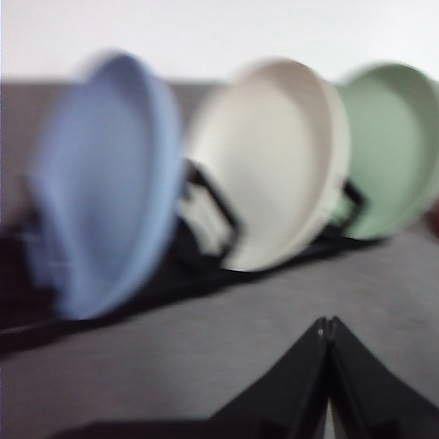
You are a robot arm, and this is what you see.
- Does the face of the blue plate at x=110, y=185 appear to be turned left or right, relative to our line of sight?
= Left
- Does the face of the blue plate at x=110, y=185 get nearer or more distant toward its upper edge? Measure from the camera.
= More distant
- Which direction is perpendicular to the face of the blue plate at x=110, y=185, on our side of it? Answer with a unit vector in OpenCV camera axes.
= [-0.76, -0.17, -0.62]
